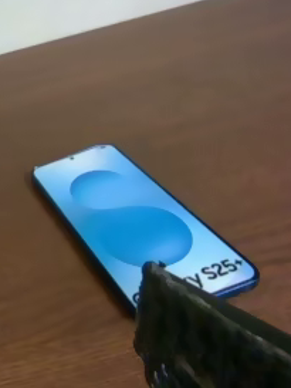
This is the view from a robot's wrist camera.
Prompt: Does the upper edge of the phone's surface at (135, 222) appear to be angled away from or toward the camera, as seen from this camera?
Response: away

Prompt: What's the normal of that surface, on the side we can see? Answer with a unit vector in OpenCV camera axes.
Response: (0.01, -0.75, -0.66)

